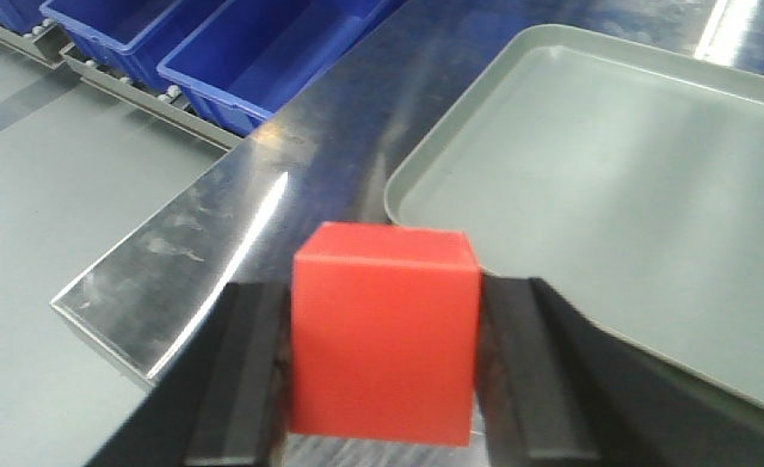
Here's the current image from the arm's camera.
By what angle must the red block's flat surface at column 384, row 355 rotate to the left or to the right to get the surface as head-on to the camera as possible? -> turn it to the left by 4 deg
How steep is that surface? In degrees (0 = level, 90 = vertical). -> 62 deg
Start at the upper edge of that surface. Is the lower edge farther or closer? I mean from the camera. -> farther
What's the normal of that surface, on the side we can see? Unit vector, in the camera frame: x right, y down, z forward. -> [0.05, 0.43, -0.90]
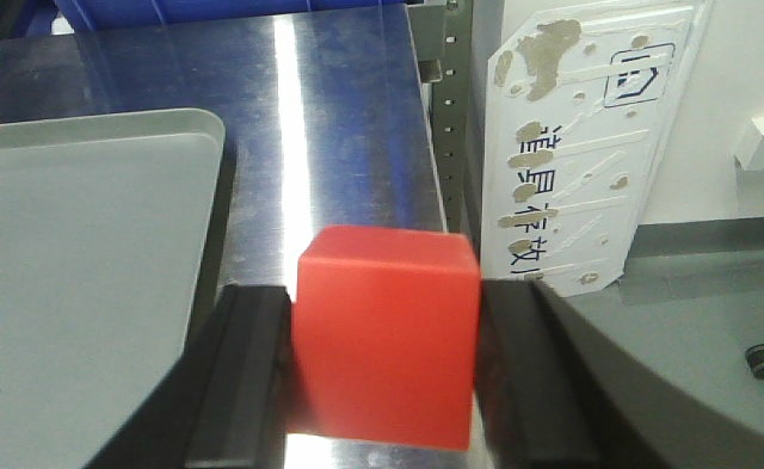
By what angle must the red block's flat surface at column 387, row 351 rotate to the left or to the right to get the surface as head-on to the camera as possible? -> turn it to the right by 4 deg
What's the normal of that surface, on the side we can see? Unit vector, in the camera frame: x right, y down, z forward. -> [-0.07, 0.24, -0.97]
